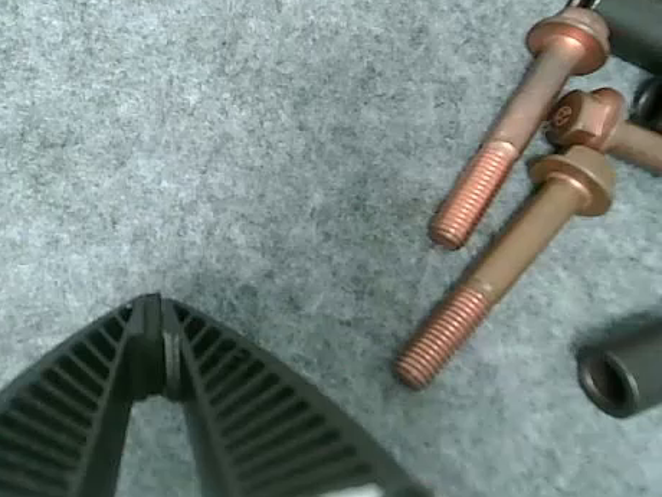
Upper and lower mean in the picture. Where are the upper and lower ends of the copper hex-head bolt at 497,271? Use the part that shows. 598,151 and 404,382
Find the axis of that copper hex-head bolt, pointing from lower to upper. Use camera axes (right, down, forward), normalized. x=0.64, y=-0.71, z=0.29
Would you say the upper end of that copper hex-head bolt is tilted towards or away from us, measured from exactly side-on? away
